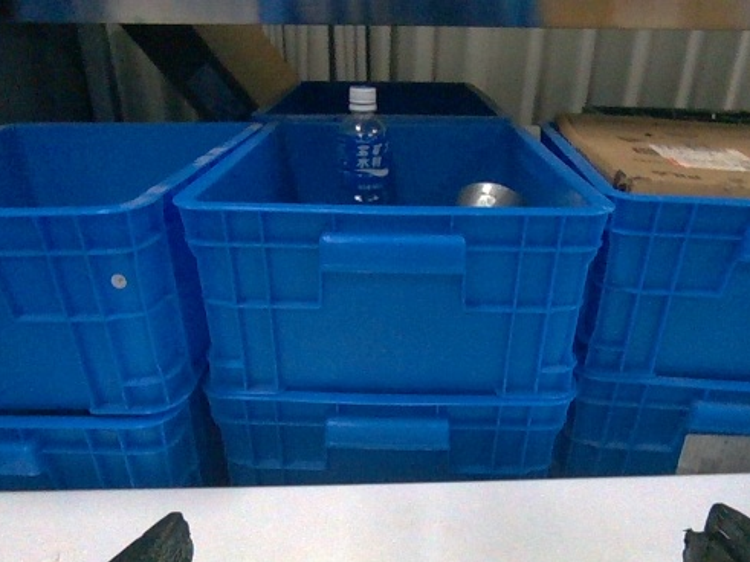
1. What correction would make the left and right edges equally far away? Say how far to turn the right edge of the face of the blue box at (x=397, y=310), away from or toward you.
0°.
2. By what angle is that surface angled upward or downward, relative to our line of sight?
27° down.
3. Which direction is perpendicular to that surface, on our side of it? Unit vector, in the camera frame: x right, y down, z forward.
x=-0.02, y=0.42, z=-0.91
